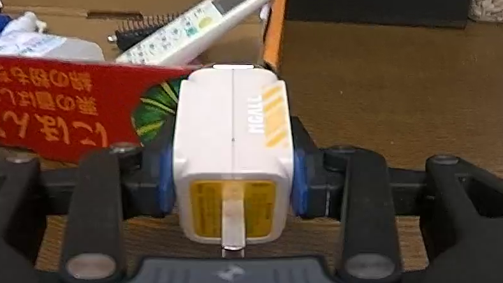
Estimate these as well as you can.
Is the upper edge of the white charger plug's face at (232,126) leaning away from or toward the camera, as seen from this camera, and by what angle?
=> Away by 46 degrees.
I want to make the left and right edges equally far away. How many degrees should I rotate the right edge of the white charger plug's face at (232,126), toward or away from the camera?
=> 0 degrees.
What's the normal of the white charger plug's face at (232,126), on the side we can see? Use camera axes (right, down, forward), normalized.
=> x=0.03, y=-0.69, z=-0.72
